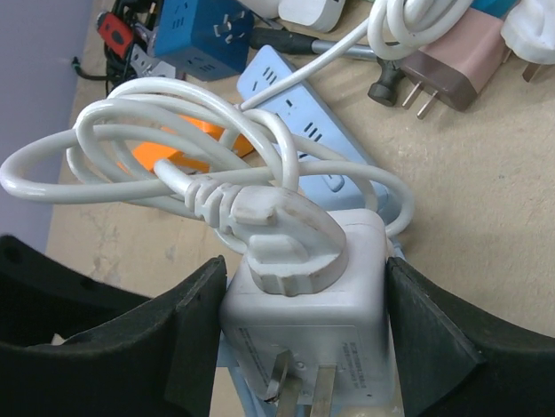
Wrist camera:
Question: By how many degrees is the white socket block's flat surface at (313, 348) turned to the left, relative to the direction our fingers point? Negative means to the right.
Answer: 7

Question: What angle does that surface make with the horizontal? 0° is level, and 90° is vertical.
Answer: 52°

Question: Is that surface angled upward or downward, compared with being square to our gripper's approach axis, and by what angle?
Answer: 13° up

